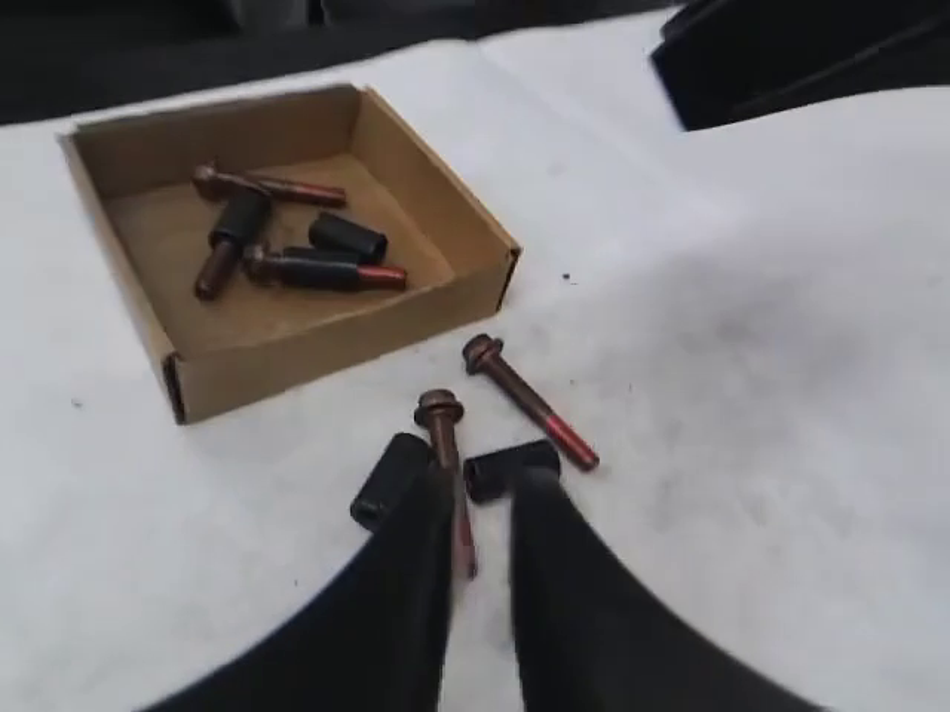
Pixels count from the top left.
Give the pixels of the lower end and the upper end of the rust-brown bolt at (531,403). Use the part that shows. (595,467) and (470,341)
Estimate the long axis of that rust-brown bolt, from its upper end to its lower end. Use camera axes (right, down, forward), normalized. x=0.65, y=0.66, z=-0.38
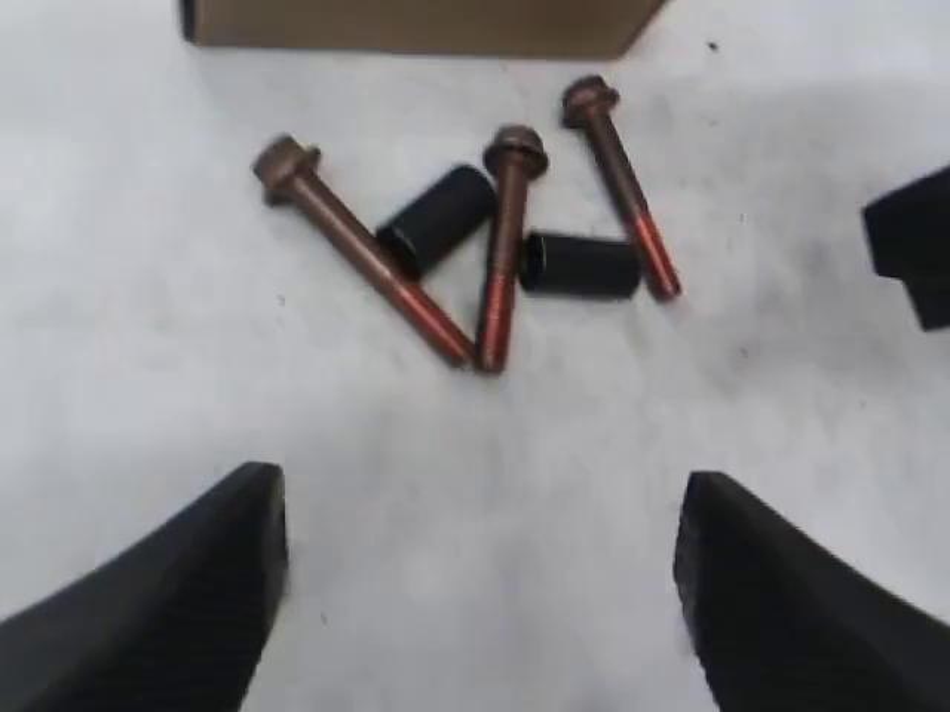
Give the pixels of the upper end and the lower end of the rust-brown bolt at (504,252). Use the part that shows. (520,126) and (489,373)
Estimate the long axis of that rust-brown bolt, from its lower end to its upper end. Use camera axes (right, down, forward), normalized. x=0.13, y=-0.94, z=0.32
